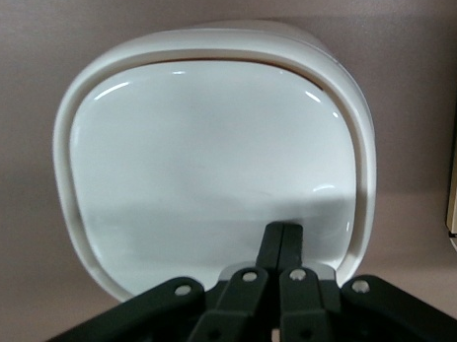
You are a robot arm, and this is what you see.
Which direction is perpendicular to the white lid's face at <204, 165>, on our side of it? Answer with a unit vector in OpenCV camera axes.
[-0.22, 0.45, -0.87]

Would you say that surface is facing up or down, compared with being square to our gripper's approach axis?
Down.

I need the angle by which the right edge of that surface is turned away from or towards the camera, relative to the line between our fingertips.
Towards by 1 degree.

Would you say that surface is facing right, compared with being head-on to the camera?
No.

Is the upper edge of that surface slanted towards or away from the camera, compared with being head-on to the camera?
Towards.

